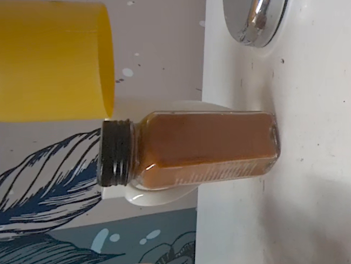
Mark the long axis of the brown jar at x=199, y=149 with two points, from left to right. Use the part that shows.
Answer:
x=98, y=157 and x=279, y=143
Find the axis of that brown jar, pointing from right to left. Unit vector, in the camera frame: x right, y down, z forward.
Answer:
(-1.00, 0.02, -0.10)
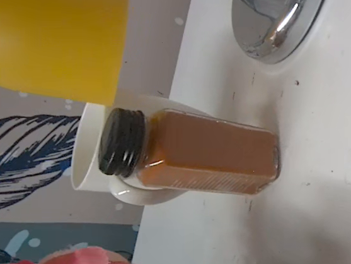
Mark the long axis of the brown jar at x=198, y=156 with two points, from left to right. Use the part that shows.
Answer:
x=100, y=142 and x=280, y=166
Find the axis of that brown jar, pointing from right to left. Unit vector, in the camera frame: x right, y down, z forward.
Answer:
(-0.96, -0.18, -0.24)
